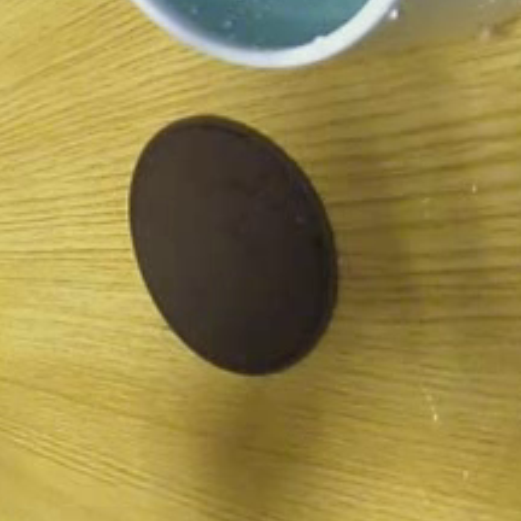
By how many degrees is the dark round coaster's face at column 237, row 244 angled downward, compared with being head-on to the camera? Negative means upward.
16

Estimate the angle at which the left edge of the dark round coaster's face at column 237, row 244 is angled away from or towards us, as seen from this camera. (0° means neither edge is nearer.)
38° away from us

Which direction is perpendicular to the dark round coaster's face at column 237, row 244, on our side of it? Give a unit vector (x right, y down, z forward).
[-0.58, 0.23, -0.78]

